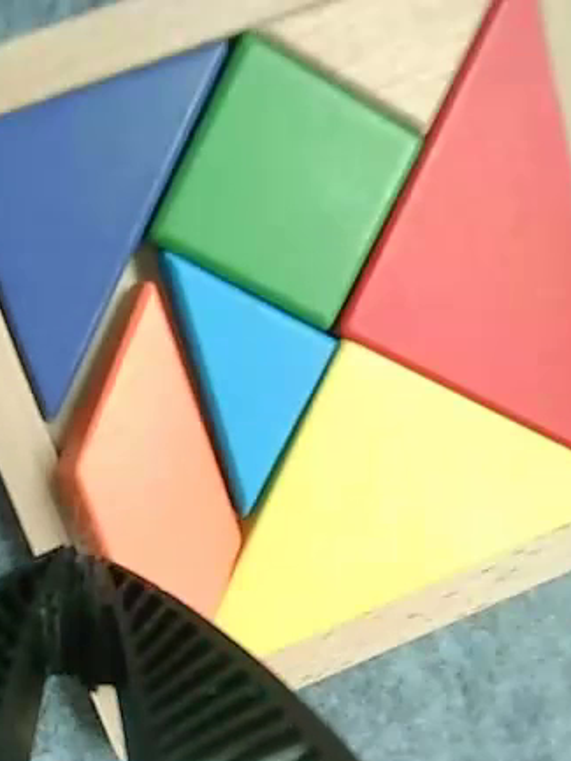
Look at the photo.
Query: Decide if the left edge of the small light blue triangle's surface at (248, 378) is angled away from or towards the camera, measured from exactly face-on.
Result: towards the camera
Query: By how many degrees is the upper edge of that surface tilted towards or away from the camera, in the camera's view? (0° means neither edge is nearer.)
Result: towards the camera by 5°
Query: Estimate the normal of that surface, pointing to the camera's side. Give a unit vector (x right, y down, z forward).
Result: (0.34, 0.09, -0.94)
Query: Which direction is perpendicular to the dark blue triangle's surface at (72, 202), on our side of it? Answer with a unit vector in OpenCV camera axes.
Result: (0.33, 0.10, -0.94)
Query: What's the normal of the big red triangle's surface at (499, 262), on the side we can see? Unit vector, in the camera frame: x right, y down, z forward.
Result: (0.35, 0.11, -0.93)
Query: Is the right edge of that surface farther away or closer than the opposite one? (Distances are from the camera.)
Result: farther away
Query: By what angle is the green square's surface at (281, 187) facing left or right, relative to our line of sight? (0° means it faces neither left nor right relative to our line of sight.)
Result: right by 19°
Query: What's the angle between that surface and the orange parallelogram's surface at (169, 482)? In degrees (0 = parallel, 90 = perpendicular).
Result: 5°
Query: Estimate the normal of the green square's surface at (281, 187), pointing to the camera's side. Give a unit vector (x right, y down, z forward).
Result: (0.34, 0.10, -0.94)
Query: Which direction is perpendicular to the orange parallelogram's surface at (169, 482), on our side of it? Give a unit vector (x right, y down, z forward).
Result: (0.42, 0.07, -0.91)
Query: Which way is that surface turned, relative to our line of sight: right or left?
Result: right
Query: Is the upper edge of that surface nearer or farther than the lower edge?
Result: nearer
